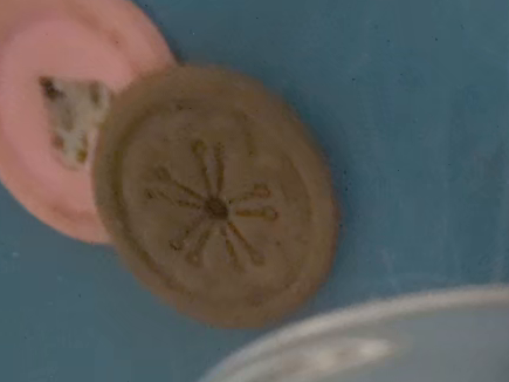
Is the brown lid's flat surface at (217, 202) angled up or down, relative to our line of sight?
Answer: Down
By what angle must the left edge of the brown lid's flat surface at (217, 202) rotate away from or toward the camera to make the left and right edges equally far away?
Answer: Turn it toward the camera by 25°
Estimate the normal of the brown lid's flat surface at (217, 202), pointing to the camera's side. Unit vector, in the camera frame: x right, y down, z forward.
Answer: [-0.38, 0.12, -0.92]
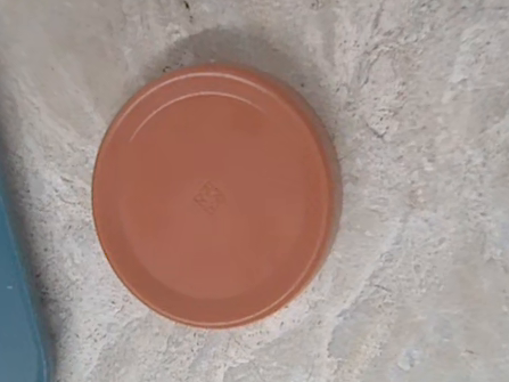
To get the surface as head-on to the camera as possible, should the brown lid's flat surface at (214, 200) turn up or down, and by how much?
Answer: Turn it up by 6°
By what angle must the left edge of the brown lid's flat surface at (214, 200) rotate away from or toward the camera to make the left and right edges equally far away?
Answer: Turn it toward the camera by 12°
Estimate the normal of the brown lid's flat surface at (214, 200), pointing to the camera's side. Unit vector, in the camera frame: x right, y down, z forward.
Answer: [-0.16, 0.10, -0.98]
